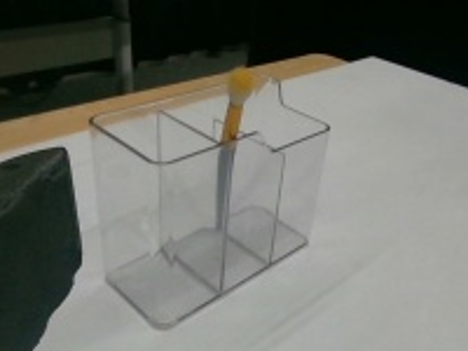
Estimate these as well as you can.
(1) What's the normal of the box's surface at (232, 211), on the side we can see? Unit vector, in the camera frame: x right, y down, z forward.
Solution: [0.68, 0.41, -0.61]
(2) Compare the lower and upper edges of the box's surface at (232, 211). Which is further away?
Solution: The lower edge.
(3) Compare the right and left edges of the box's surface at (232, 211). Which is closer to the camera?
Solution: The left edge.
